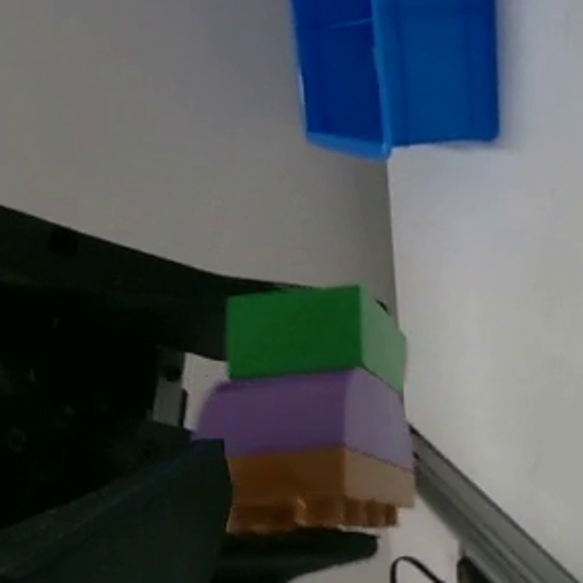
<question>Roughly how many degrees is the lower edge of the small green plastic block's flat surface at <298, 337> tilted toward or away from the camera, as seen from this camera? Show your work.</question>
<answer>Normal (right, down, forward): [-0.28, -0.40, -0.87]
Result: Toward by 21°.</answer>
